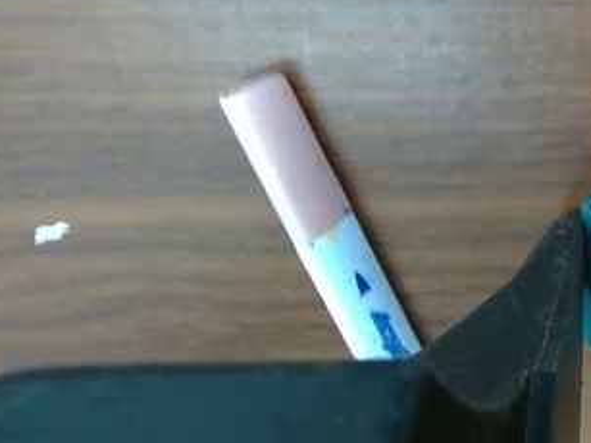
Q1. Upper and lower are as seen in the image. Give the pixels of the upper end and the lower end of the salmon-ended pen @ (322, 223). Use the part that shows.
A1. (250, 78) and (394, 364)

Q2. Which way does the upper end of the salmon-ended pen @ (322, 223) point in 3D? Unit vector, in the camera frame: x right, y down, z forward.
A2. (-0.43, -0.86, -0.28)

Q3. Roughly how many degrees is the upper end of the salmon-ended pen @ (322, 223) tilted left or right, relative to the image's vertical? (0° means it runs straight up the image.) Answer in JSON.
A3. {"direction": "left", "degrees": 27}

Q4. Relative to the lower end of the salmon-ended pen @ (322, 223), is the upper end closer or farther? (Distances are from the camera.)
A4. Closer

